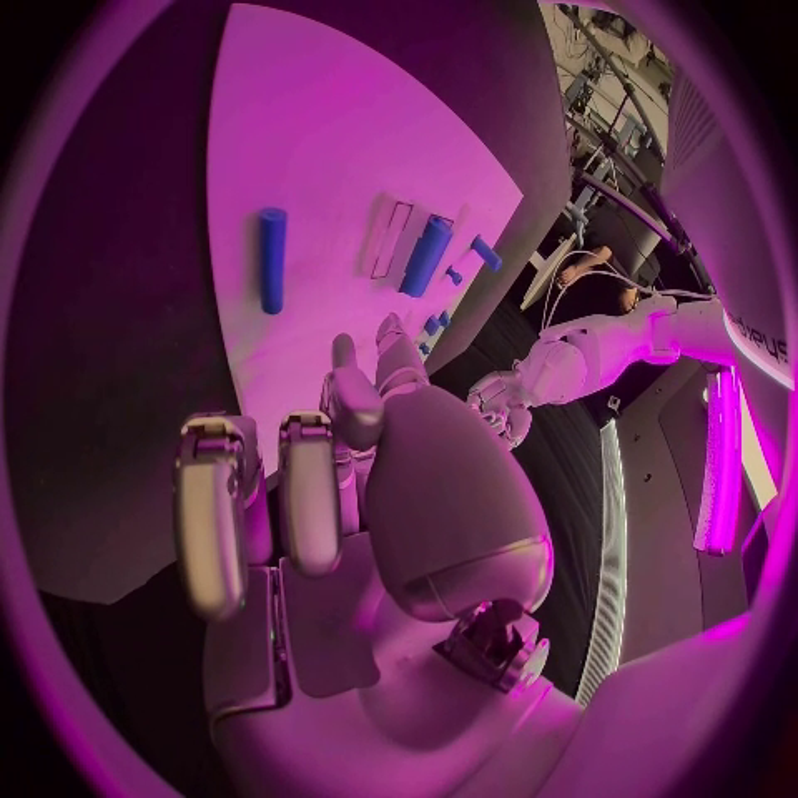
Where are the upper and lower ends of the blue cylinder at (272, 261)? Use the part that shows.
(274, 208) and (271, 313)

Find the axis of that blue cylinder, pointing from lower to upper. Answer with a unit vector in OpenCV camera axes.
[0.38, -0.55, -0.75]

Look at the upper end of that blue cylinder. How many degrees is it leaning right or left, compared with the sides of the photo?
right by 2°

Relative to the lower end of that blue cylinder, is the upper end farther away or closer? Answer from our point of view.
closer

